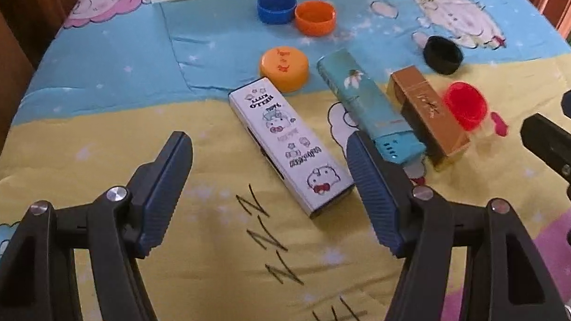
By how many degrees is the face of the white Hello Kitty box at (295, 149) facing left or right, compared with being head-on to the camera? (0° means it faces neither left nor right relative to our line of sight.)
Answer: Right by 3°.
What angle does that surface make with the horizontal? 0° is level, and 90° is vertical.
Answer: 0°.
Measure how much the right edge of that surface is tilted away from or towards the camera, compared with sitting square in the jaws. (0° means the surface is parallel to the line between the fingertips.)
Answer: Towards the camera by 2°.
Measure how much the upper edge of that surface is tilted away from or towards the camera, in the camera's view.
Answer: Away from the camera by 28°.
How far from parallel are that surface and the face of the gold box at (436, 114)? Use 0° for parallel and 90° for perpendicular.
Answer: 4°.
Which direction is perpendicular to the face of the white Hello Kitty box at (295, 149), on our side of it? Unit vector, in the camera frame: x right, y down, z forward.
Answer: x=0.02, y=-0.44, z=-0.90
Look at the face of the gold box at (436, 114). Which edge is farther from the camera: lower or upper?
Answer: The upper edge.
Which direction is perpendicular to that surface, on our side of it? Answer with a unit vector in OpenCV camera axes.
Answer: x=-0.04, y=-0.43, z=-0.90
